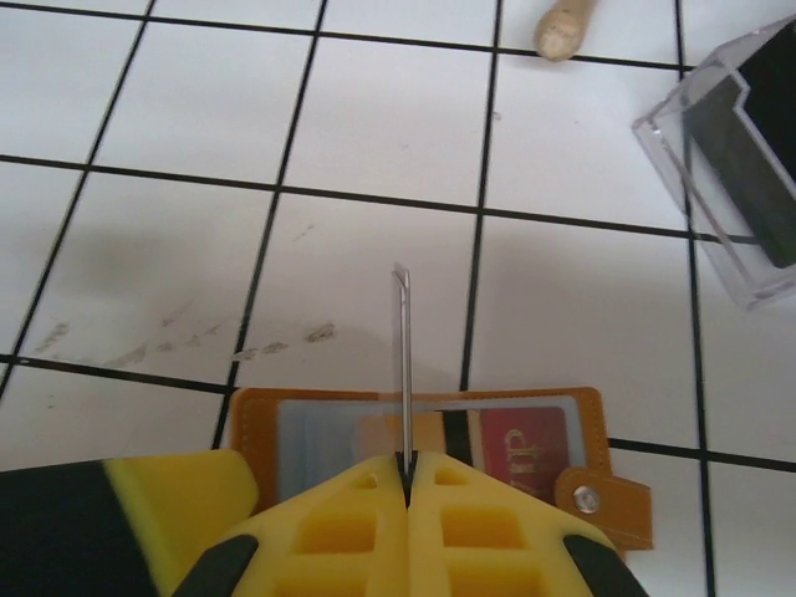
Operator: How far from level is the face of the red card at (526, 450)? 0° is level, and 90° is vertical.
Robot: 6 degrees
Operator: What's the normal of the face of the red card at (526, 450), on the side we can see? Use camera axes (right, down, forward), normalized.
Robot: [0.06, -0.39, -0.92]
